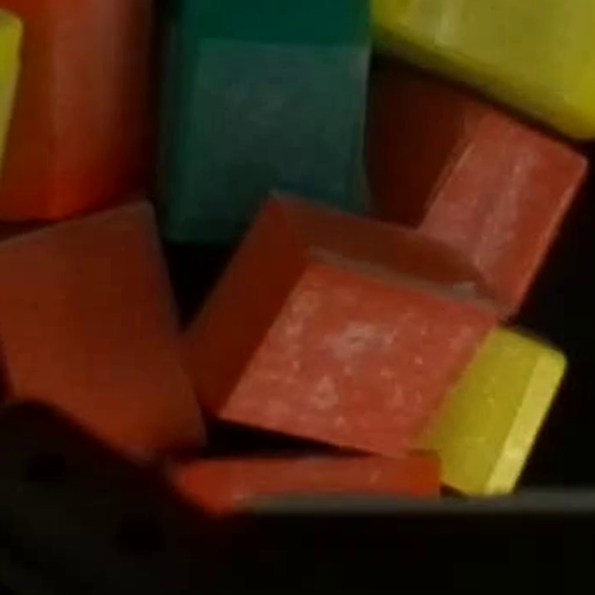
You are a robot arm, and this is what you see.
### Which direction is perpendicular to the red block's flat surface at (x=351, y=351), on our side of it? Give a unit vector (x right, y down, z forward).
[0.26, 0.57, -0.78]

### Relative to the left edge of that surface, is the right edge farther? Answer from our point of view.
yes

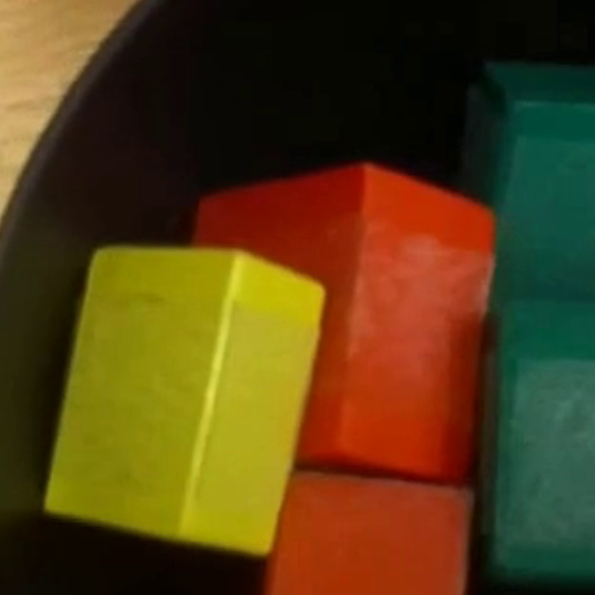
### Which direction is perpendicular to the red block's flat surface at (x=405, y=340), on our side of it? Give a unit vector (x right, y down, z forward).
[0.55, -0.18, -0.82]

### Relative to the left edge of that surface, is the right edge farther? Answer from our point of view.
yes

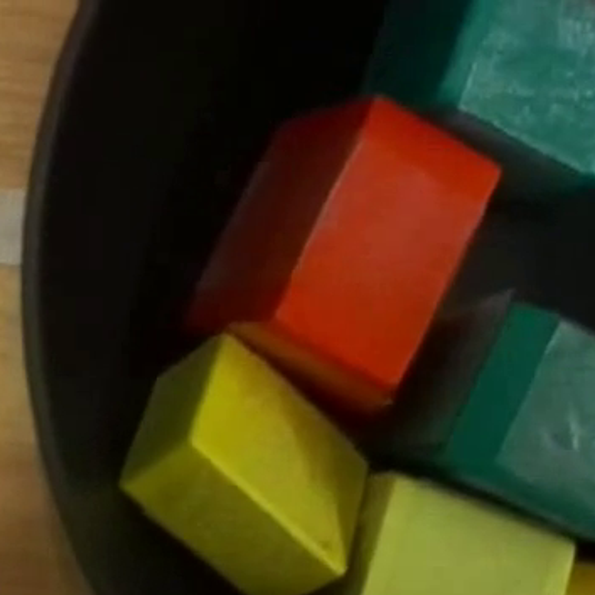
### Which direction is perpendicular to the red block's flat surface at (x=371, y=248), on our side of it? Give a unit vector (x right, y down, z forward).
[0.38, -0.10, -0.92]

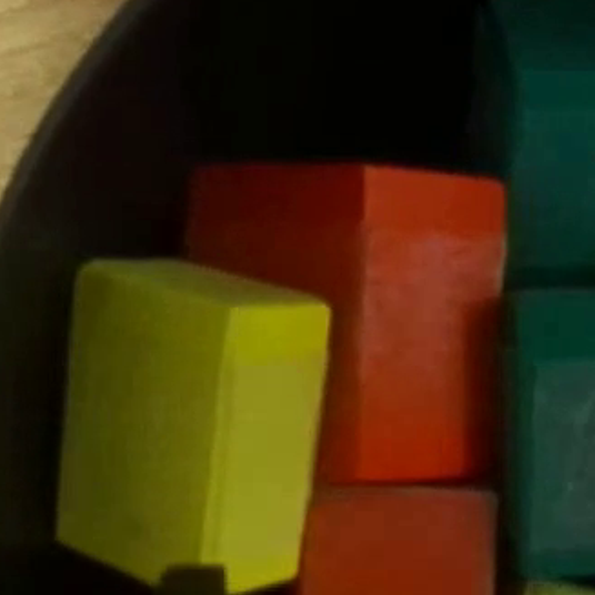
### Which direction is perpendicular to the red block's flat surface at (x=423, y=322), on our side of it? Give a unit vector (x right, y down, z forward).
[0.44, 0.05, -0.90]

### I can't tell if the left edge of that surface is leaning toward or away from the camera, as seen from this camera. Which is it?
toward

